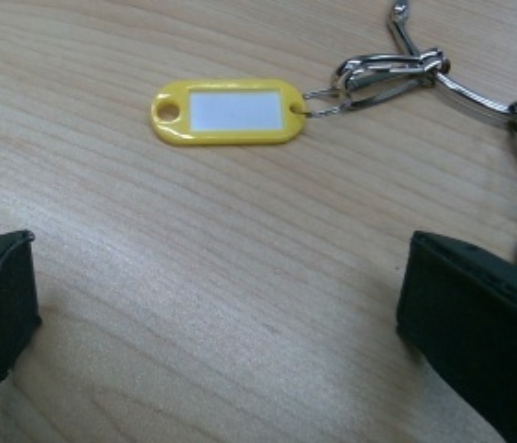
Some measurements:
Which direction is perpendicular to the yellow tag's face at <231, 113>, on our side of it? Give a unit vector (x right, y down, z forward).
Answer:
(0.15, -0.33, -0.93)
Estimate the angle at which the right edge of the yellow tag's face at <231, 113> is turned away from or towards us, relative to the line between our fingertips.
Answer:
Towards us by 2 deg.
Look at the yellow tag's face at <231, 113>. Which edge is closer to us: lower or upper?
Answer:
The lower edge.
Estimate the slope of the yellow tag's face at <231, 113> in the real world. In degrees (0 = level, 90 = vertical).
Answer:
8 deg.
